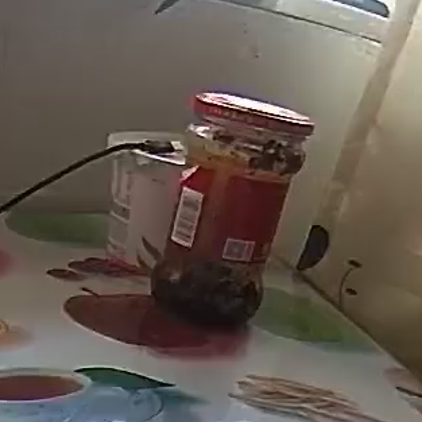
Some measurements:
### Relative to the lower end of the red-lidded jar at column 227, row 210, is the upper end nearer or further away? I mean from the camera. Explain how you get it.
Ends: upper column 259, row 100; lower column 196, row 323
Axis, lower to upper (right, down, forward): [0.24, -0.95, -0.21]
Result: nearer

